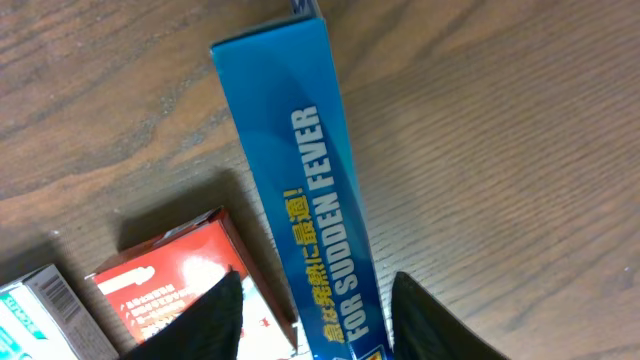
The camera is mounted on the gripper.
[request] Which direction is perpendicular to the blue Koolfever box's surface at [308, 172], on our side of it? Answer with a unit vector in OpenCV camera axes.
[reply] x=0.09, y=0.22, z=-0.97
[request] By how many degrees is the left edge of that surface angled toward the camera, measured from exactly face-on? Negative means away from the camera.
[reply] 3
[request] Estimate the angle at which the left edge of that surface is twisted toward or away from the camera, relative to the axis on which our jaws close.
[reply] Toward the camera by 5 degrees.
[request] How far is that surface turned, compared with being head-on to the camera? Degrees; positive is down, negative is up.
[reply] 11
